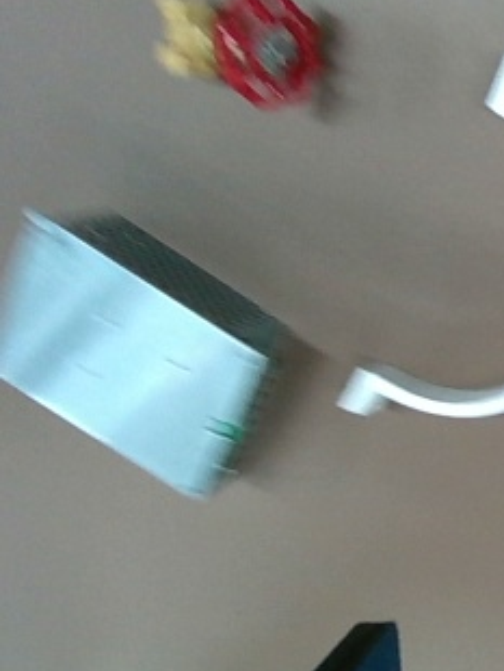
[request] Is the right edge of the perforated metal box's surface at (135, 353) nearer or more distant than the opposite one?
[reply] nearer
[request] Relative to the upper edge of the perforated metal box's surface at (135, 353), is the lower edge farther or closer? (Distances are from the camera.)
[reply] farther
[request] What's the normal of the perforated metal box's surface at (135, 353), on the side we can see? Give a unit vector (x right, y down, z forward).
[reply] [-0.57, 0.26, -0.78]
